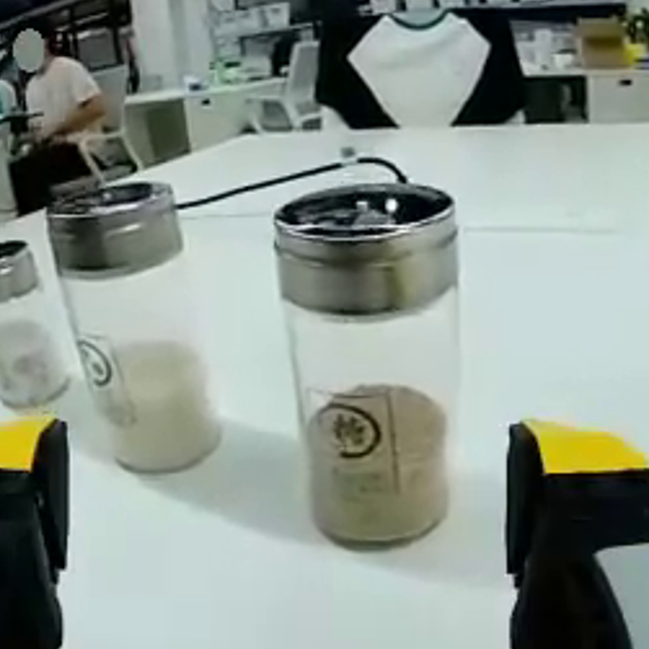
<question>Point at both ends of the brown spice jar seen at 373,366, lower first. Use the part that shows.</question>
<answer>380,547 and 360,182</answer>
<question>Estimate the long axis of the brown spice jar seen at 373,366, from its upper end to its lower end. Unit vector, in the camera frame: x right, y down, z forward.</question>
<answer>x=0.09, y=0.89, z=0.44</answer>
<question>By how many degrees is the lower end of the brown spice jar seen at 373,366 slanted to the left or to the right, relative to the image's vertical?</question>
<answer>Right by 3 degrees.</answer>
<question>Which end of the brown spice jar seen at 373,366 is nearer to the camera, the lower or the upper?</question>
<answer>Upper.</answer>
